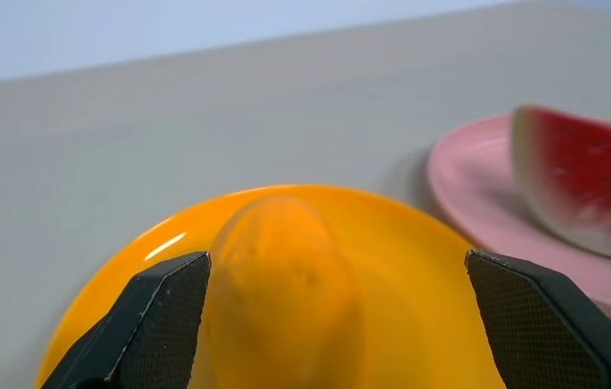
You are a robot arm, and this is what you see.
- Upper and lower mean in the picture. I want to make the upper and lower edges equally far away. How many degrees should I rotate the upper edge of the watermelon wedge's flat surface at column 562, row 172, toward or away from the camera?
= turn it 5 degrees away from the camera
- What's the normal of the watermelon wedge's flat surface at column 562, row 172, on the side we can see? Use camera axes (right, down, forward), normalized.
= [-0.59, 0.13, -0.79]
